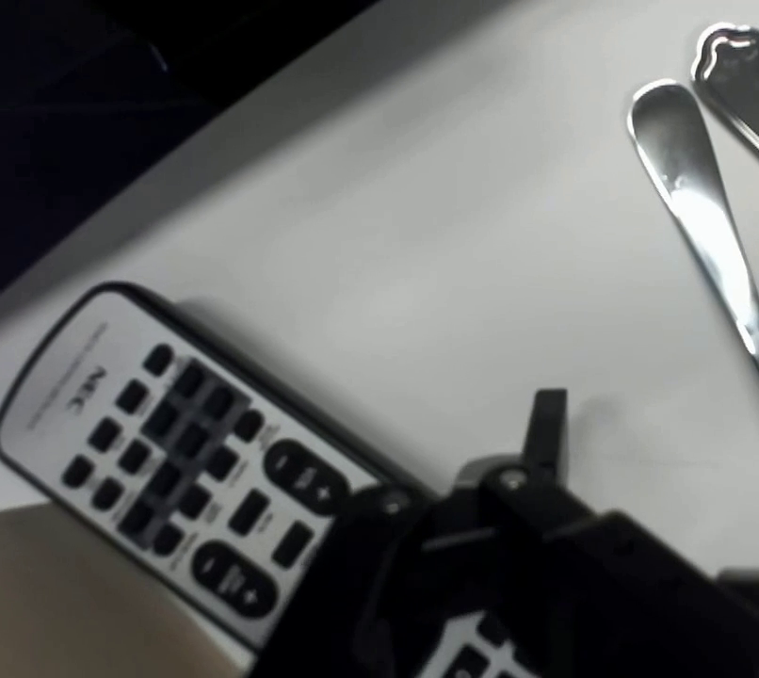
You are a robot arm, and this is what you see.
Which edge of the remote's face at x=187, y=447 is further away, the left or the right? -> Left
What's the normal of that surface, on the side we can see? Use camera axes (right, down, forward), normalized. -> x=-0.32, y=-0.11, z=-0.94
